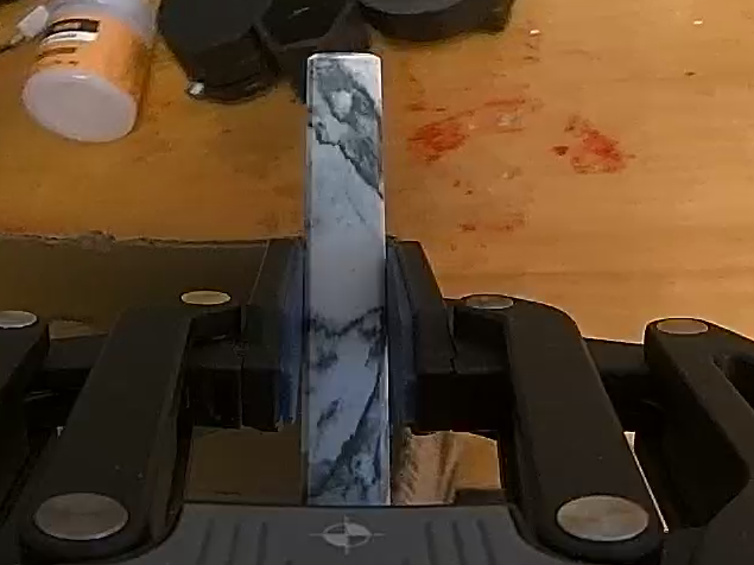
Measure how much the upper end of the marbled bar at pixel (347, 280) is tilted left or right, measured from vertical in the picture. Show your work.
Ends: upper (344, 54); lower (348, 504)
Result: Left by 1°
